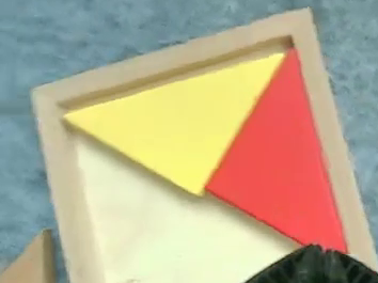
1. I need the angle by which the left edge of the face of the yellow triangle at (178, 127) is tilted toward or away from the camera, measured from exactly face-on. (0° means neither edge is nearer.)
Away by 23°.
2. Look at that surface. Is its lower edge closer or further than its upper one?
Closer.
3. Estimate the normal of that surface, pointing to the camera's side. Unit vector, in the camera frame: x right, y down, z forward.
[-0.36, -0.18, -0.92]
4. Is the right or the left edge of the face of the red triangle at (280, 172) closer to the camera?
Right.
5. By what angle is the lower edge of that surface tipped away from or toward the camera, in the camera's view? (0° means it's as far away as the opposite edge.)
Toward by 6°.
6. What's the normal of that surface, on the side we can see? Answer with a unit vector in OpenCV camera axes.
[-0.34, -0.16, -0.93]
